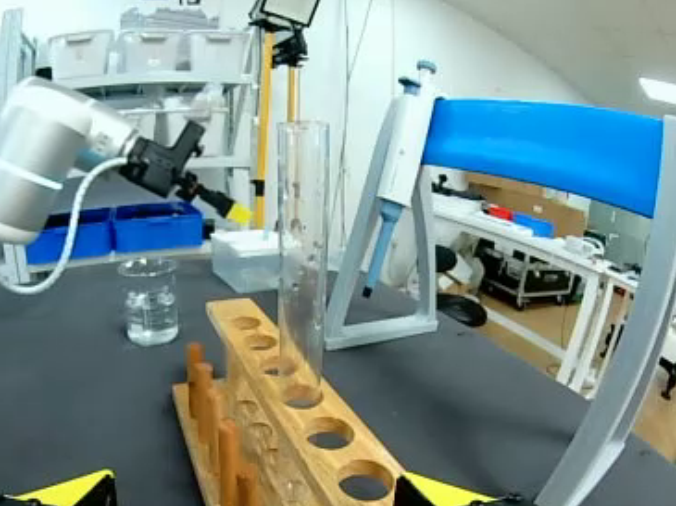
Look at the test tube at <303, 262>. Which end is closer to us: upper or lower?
Upper.

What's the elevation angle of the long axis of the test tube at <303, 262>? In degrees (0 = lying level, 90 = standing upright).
87 degrees.

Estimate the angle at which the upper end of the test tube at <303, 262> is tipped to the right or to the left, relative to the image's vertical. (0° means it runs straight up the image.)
0 degrees.

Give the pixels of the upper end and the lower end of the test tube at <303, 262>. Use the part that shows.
<302, 121> and <300, 405>

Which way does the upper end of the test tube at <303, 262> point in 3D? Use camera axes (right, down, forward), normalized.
[0.04, -0.97, -0.26]

